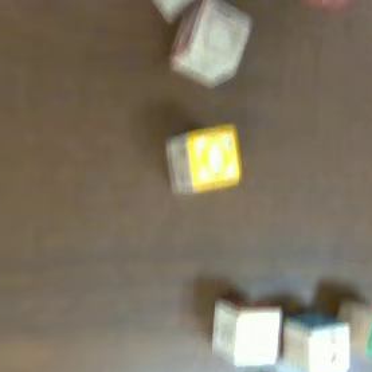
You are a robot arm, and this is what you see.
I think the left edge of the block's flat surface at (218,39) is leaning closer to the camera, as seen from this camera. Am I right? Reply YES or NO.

YES

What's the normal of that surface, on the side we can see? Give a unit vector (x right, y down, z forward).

(0.42, 0.03, -0.91)

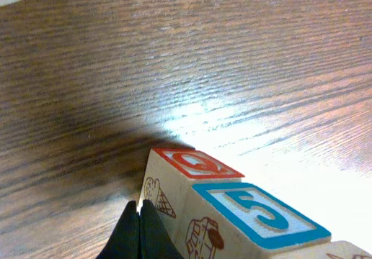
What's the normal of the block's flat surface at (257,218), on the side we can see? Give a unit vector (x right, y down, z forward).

(0.20, -0.95, -0.23)

